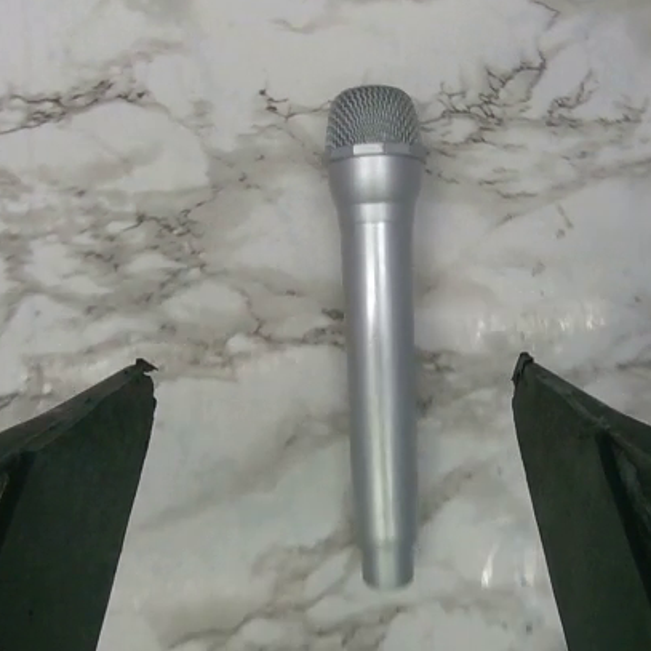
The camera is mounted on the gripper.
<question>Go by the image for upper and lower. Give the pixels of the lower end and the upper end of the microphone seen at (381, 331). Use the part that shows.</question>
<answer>(387, 587) and (374, 85)</answer>
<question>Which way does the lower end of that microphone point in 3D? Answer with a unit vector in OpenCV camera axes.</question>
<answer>(0.03, 1.00, 0.08)</answer>
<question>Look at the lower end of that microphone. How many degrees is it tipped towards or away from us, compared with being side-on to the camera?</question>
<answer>away by 6 degrees</answer>
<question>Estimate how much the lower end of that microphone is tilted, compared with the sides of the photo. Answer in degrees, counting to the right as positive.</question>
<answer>2</answer>
